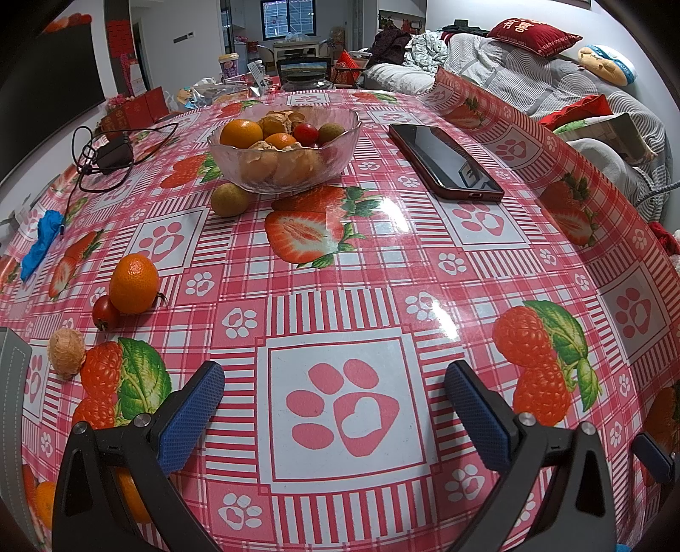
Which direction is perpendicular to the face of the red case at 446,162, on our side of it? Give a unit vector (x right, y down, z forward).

(0.00, -0.61, -0.79)

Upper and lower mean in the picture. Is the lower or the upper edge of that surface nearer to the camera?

Lower.

